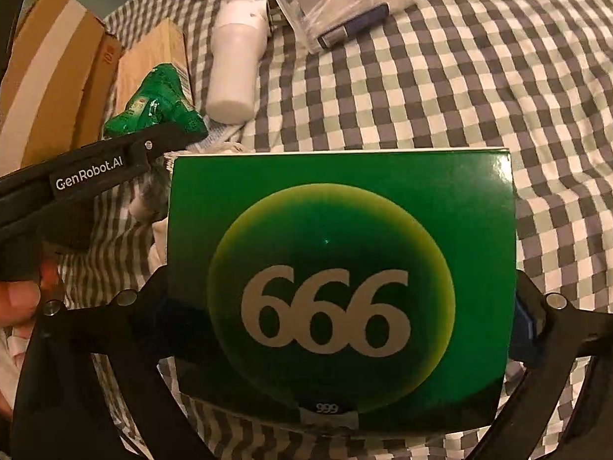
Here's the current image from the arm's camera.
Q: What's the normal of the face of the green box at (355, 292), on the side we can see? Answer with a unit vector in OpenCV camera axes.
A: x=-0.20, y=-0.01, z=-0.98
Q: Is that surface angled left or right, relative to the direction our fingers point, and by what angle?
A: 6 deg left
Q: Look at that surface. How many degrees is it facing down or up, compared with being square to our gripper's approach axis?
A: 31 deg up
